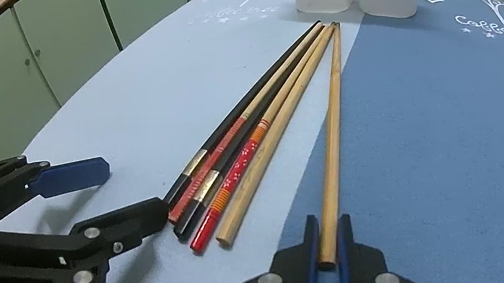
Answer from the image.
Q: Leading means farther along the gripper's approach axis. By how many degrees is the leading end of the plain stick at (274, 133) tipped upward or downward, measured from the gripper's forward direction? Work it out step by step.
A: Ends: upper (335, 25); lower (220, 245)
Axis, lower to upper (right, down, forward): (0.40, -0.70, 0.60)
Fingers: (0.24, -0.22, 0.95)
Result: 33° upward
